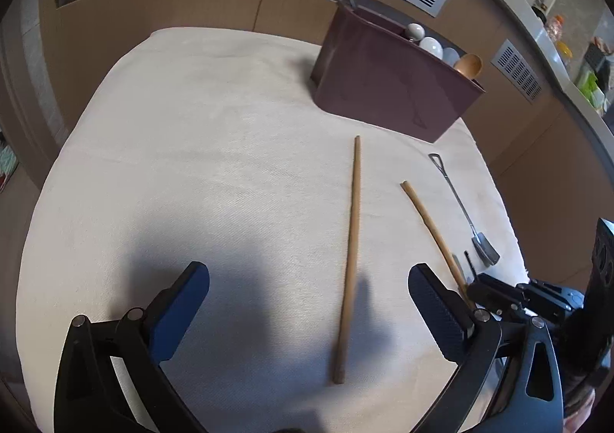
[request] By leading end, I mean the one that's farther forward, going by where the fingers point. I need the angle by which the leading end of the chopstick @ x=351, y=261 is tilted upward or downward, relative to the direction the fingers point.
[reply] Upward by 39°
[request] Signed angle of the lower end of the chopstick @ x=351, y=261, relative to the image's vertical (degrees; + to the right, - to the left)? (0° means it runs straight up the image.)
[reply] -5
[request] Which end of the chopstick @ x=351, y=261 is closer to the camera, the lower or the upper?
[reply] The lower end
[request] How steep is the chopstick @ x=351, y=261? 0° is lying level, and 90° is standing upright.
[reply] 0°
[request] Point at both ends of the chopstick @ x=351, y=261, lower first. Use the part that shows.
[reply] x=336, y=384 and x=357, y=136
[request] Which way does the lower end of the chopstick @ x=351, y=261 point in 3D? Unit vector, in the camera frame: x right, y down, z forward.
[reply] (-0.15, 0.86, -0.49)
